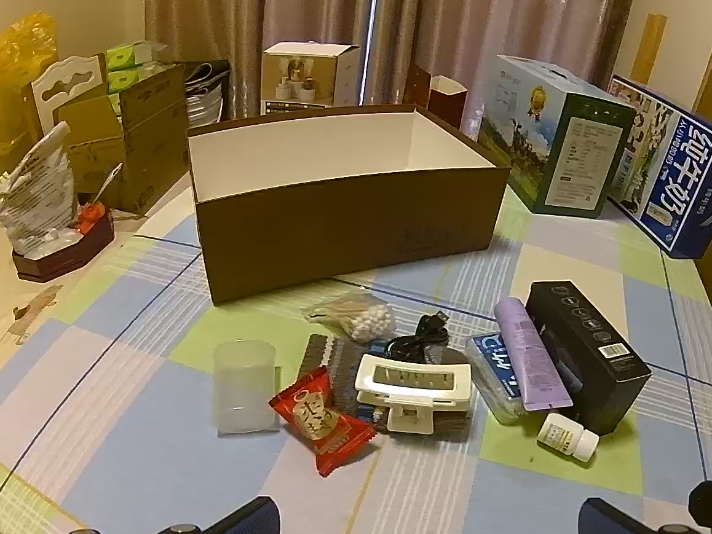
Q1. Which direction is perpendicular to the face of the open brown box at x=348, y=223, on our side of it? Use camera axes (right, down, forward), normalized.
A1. x=0.36, y=0.56, z=-0.75

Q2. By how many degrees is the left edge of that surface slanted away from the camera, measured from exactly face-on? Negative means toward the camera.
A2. -23

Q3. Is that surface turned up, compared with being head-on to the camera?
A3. no

